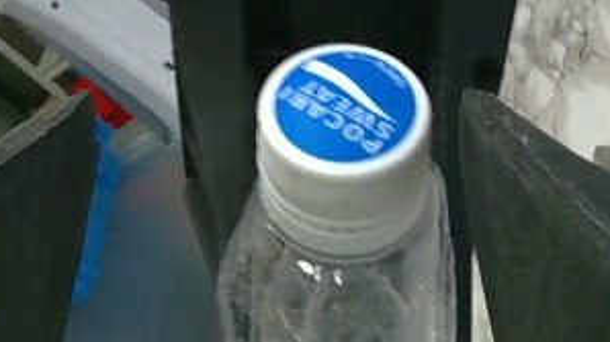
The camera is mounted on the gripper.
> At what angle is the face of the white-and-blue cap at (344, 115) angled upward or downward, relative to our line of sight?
38 degrees up
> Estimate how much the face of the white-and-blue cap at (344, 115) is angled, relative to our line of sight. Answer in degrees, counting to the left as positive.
1
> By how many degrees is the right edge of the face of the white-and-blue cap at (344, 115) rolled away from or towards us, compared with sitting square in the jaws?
1 degree towards
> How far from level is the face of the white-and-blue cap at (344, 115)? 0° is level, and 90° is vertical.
37 degrees
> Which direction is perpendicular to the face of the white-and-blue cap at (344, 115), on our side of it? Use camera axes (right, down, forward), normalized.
[-0.05, -0.57, -0.82]
